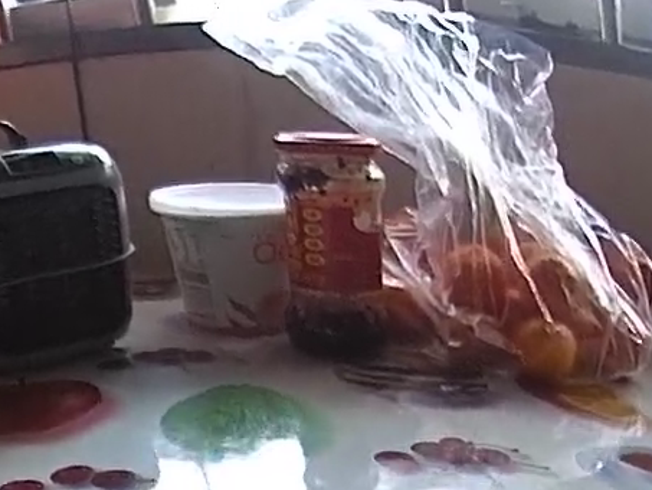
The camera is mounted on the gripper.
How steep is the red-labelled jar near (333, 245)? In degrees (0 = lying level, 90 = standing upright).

87 degrees

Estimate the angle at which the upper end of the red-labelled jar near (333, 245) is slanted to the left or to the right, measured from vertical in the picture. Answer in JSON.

{"direction": "left", "degrees": 1}

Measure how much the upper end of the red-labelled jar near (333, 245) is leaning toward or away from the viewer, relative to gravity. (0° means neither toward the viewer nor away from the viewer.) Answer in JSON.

{"direction": "away", "degrees": 1}

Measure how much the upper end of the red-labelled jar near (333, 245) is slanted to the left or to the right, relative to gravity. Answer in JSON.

{"direction": "right", "degrees": 3}

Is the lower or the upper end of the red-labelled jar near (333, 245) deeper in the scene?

Lower

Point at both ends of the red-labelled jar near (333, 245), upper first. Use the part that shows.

(330, 132) and (332, 358)

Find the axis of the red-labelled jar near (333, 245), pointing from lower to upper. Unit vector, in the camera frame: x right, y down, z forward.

x=0.03, y=-0.98, z=-0.19

